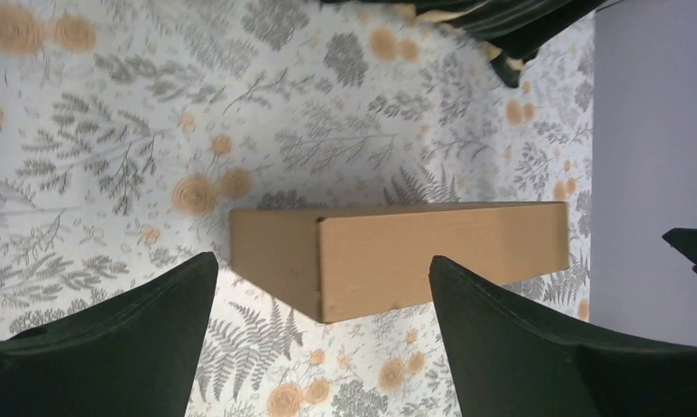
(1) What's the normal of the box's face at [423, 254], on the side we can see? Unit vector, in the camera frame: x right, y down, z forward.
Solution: (0.54, -0.01, -0.84)
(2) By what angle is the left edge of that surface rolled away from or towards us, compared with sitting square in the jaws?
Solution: 30° towards.
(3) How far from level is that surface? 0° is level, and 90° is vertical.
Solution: 1°.
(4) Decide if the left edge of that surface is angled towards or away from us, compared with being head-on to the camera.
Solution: Towards.
